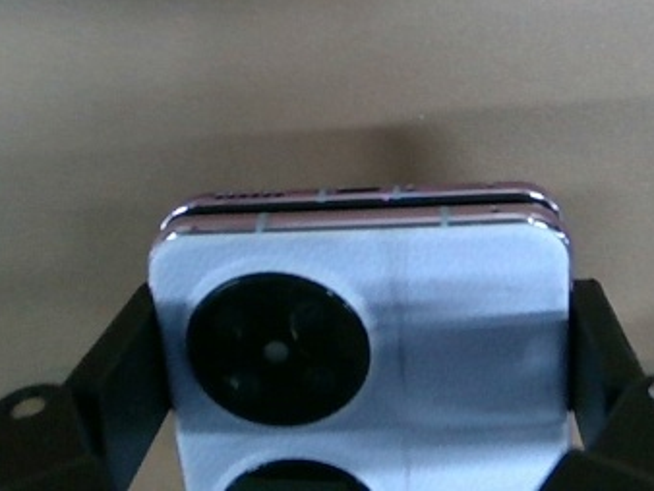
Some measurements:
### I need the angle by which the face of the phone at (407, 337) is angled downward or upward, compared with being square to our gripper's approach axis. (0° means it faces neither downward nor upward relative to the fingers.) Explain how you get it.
Normal (right, down, forward): (-0.08, 0.45, -0.89)
Fingers: (0.11, -0.38, 0.92)
Result: Downward by 4°

